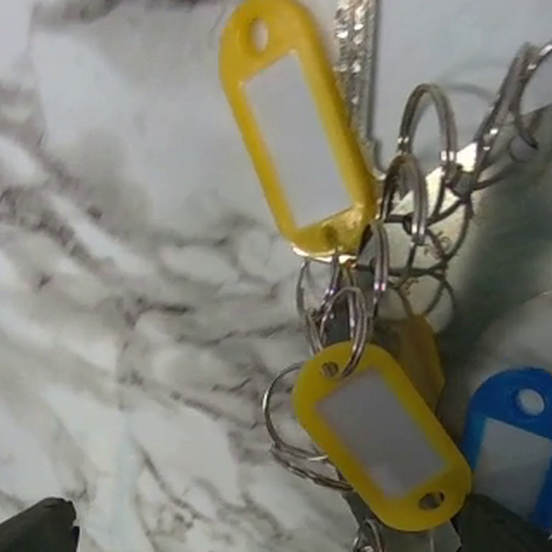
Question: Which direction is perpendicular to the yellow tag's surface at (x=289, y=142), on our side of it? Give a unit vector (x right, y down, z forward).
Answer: x=-0.54, y=0.27, z=-0.80

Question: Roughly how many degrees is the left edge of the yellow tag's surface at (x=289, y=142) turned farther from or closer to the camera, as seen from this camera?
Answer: 32° farther

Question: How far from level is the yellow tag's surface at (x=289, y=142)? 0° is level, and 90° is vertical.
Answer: 2°

